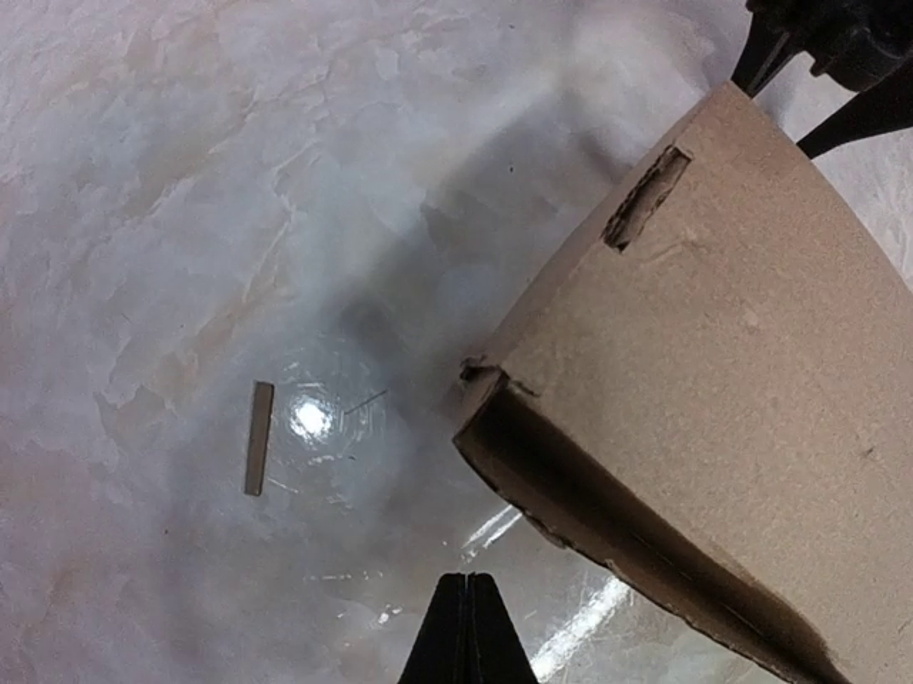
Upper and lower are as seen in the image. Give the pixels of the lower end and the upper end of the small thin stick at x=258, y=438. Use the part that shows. x=253, y=495 and x=264, y=382
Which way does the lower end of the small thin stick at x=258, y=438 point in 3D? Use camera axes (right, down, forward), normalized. x=-0.09, y=0.98, z=-0.16
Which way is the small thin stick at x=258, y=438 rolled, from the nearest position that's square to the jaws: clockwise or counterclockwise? Clockwise.
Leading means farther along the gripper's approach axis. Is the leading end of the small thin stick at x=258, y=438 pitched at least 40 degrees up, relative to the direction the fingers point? Yep.
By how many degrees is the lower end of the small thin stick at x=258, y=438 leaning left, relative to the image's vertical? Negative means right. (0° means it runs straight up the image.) 6
